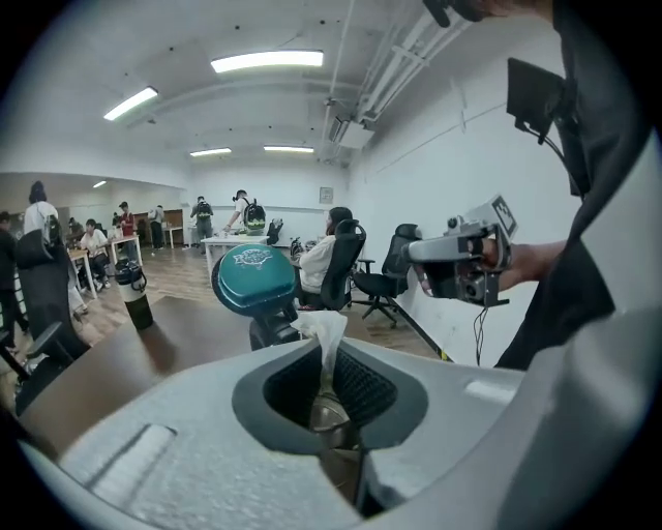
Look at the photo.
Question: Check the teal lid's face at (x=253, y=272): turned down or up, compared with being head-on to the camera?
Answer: up

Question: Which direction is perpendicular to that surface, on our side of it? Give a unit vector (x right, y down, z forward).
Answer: x=0.39, y=-0.59, z=-0.71

